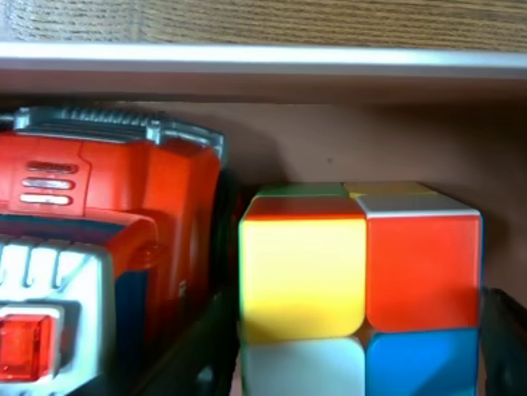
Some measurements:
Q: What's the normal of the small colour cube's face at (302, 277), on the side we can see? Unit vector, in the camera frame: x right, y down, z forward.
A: x=-0.10, y=0.12, z=-0.99
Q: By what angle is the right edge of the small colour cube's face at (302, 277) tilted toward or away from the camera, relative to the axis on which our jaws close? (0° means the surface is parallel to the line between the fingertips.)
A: Away by 7°
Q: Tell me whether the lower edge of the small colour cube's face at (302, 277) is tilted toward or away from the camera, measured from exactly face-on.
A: Away
